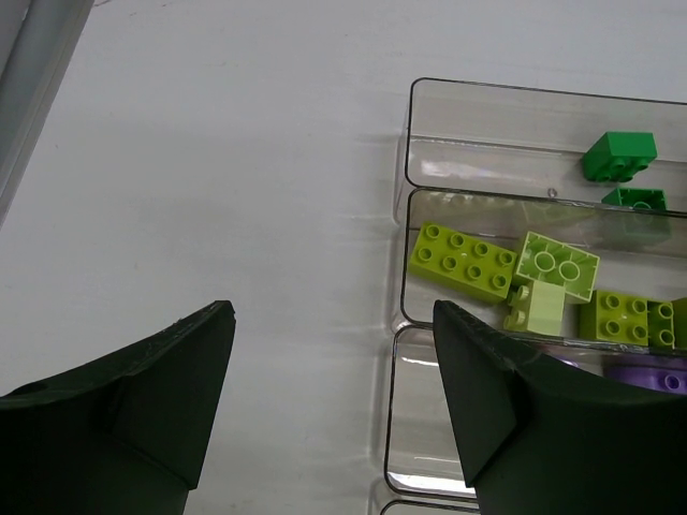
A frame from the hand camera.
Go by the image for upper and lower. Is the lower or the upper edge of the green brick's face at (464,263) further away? Upper.
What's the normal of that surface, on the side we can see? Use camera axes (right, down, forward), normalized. [0.00, -0.29, -0.96]
